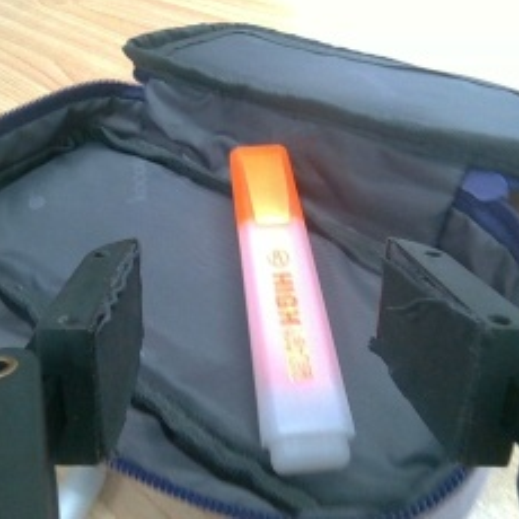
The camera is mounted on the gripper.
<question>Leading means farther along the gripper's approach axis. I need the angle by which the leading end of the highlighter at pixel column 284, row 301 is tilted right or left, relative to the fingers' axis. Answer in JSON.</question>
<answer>{"direction": "left", "degrees": 4}</answer>
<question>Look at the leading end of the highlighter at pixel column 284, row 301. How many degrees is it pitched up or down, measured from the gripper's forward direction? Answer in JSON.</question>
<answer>{"direction": "up", "degrees": 35}</answer>
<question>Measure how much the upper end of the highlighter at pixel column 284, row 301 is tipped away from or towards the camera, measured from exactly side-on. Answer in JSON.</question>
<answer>{"direction": "away", "degrees": 34}</answer>
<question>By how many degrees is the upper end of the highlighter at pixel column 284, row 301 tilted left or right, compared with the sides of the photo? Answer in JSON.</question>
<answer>{"direction": "left", "degrees": 9}</answer>
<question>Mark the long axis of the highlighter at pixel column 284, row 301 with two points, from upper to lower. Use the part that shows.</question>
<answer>column 259, row 143 and column 311, row 471</answer>
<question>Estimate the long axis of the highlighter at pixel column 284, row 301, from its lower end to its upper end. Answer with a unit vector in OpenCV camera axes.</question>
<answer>x=-0.11, y=-0.81, z=0.58</answer>
